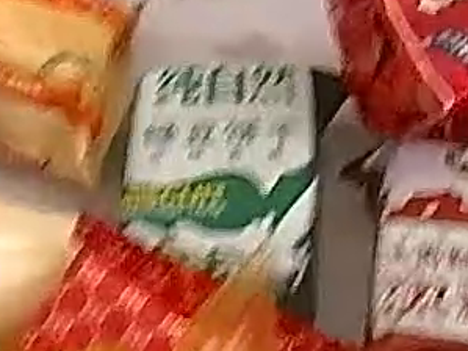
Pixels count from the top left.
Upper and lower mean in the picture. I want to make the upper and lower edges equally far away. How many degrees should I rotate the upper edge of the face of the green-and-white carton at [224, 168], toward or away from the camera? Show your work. Normal (right, down, forward): x=-0.09, y=-0.63, z=-0.77
Result: turn it 40° toward the camera
